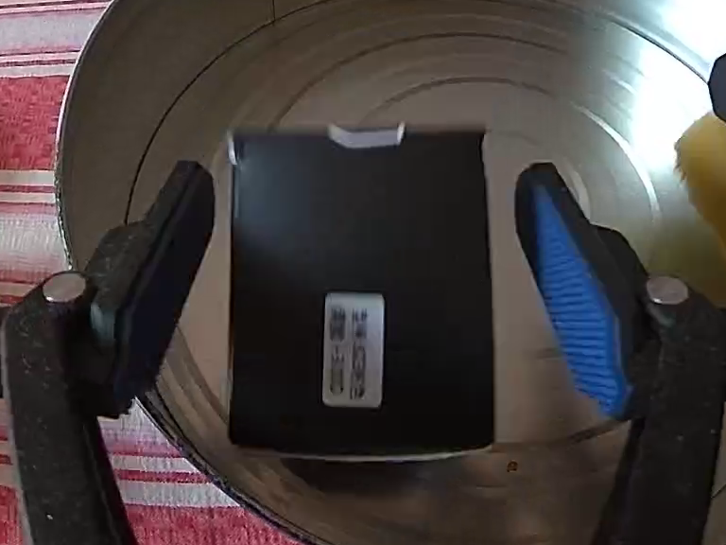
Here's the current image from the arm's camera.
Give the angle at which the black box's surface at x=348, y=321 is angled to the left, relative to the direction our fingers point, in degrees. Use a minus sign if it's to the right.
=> 2
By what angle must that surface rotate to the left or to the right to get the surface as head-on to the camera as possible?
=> Turn it 1° right
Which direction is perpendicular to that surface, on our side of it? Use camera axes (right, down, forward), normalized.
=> [0.00, -0.07, -1.00]
